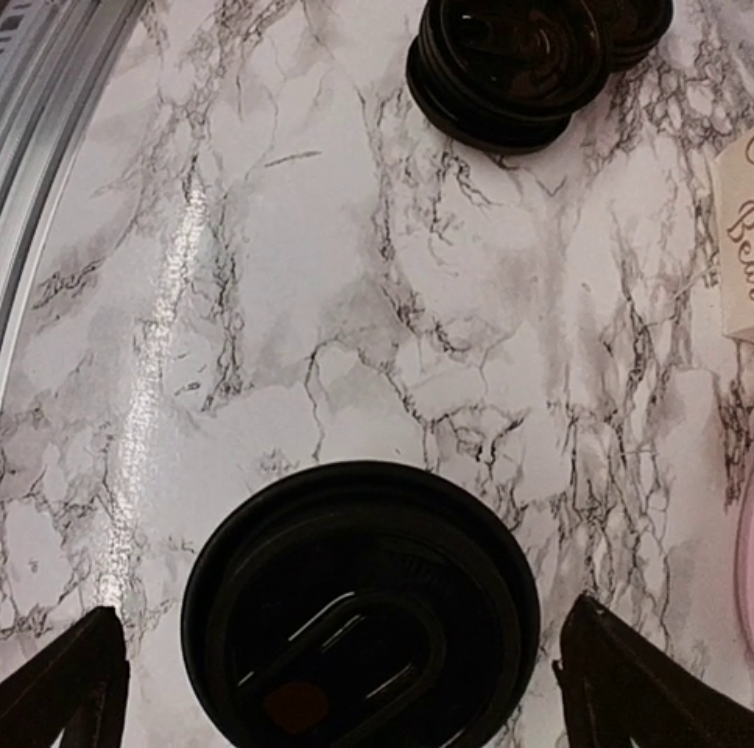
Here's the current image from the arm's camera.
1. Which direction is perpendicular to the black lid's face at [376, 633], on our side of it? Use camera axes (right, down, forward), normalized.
(0.06, -0.17, -0.98)
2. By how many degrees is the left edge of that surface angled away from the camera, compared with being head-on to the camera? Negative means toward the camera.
-4
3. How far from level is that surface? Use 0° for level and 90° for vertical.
1°.
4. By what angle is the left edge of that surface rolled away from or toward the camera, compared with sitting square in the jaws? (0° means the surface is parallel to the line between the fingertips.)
0°.
